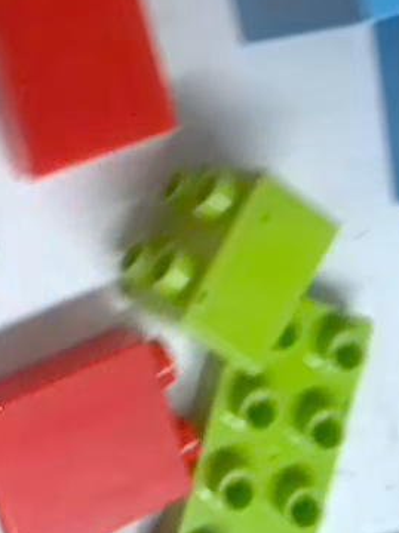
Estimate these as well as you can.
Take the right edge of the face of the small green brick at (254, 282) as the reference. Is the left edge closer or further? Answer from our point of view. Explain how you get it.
Normal (right, down, forward): x=0.40, y=0.11, z=-0.91
Result: closer
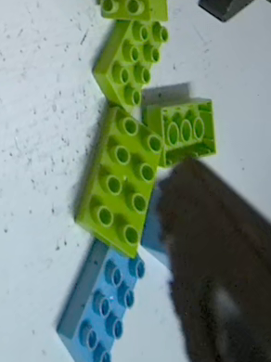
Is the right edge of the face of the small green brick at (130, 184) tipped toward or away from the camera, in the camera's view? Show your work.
Normal (right, down, forward): x=0.57, y=-0.05, z=-0.82
Result: away from the camera
